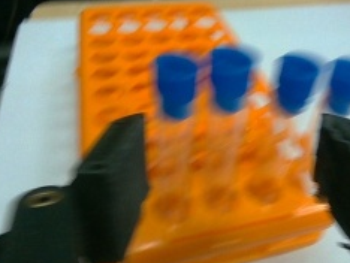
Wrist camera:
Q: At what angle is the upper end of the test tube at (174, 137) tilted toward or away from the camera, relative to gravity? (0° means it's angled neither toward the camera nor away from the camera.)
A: 3 degrees away from the camera
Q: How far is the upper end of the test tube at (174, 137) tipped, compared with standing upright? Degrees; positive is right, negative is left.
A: 1
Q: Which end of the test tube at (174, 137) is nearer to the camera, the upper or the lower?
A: the upper end
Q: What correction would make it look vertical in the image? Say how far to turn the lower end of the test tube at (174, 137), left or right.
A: turn it 2 degrees right
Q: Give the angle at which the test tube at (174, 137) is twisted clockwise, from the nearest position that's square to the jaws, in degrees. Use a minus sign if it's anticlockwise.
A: 5
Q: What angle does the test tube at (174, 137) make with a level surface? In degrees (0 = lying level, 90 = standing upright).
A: 87 degrees
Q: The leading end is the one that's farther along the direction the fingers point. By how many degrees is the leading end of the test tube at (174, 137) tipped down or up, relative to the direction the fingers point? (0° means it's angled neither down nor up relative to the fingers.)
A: 68 degrees down
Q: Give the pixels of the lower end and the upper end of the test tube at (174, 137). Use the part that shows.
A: (172, 221) and (177, 55)
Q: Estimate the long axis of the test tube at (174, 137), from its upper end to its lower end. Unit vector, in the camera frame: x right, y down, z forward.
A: (-0.02, 0.76, 0.65)
